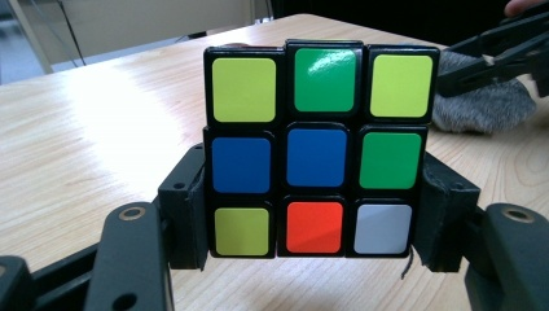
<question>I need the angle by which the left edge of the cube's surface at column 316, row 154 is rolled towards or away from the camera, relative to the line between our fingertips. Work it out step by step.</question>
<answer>Normal (right, down, forward): (-0.02, 0.24, -0.97)
Line between the fingertips: (1.00, 0.00, 0.00)
Result: away from the camera by 1°</answer>
